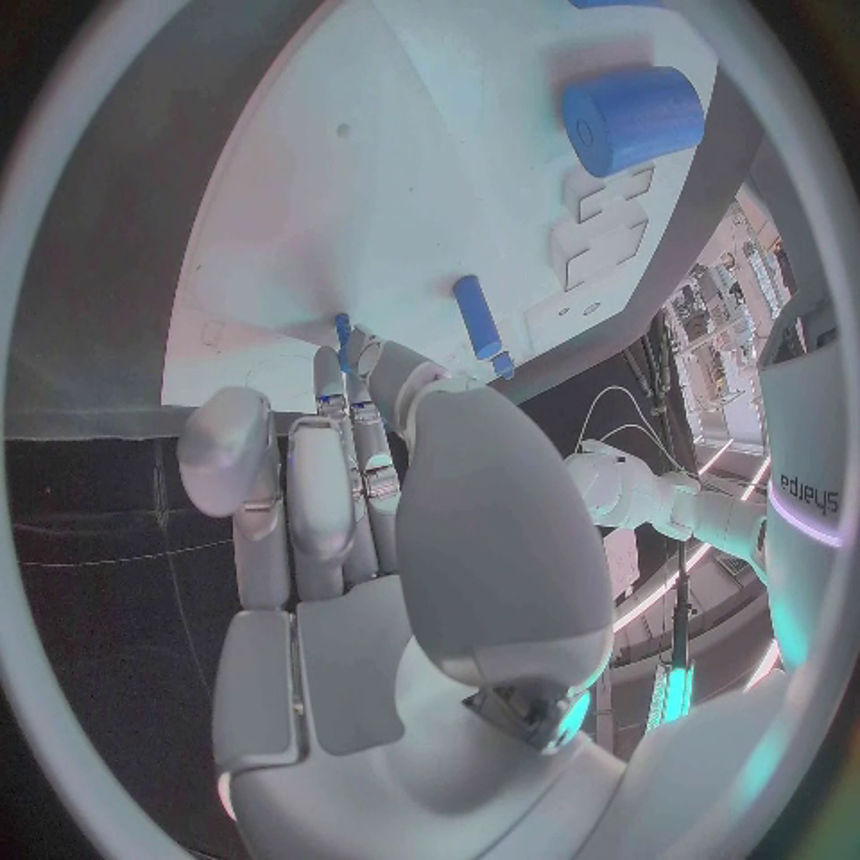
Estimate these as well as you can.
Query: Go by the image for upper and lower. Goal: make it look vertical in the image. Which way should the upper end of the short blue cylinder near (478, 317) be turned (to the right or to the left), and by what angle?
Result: Turn it right by 20 deg
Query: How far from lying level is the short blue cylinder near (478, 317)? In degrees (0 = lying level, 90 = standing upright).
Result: 86 deg
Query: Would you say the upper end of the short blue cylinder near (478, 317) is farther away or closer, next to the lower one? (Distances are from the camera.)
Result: Farther away
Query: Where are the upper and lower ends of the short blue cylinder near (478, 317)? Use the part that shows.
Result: (463, 278) and (492, 357)
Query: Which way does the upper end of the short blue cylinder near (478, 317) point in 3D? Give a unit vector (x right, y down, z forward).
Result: x=-0.29, y=-0.94, z=0.21
